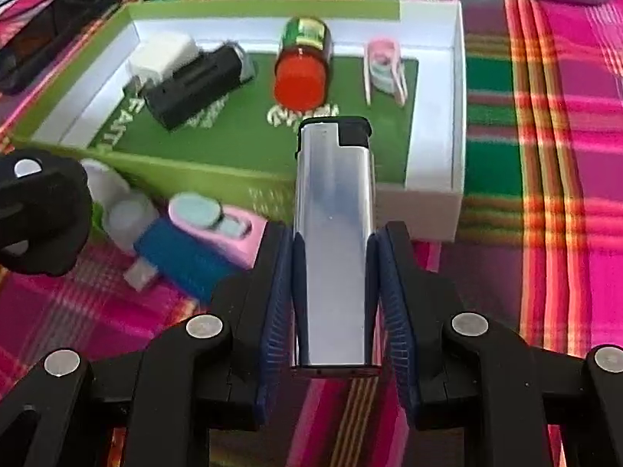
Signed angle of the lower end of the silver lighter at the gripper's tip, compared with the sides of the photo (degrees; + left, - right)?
-2
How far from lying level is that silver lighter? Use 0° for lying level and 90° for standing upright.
11°
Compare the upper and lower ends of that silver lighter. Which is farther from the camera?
upper
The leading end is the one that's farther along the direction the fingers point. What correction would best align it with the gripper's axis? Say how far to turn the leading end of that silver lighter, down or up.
turn it down by 39°
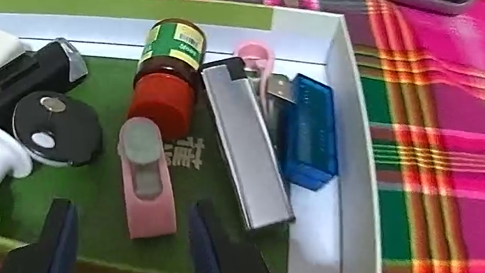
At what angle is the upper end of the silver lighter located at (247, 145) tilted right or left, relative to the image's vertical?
left by 18°
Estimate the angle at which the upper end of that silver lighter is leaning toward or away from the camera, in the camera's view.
away by 17°
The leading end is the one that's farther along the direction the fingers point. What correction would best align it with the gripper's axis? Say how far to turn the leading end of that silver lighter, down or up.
turn it down by 48°
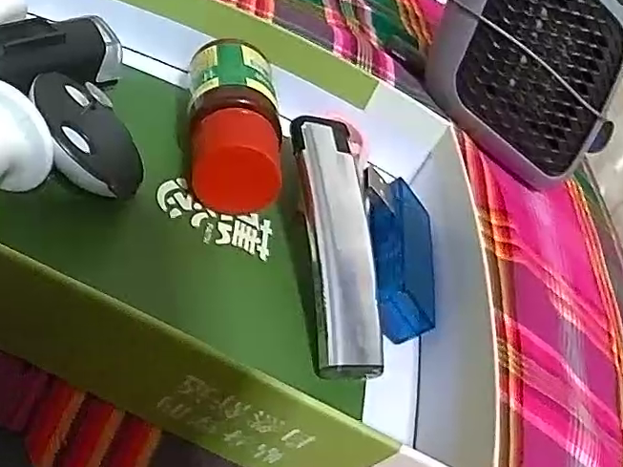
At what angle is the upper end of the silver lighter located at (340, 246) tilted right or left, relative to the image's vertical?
left by 7°
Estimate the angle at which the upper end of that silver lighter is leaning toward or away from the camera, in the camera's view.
away by 20°
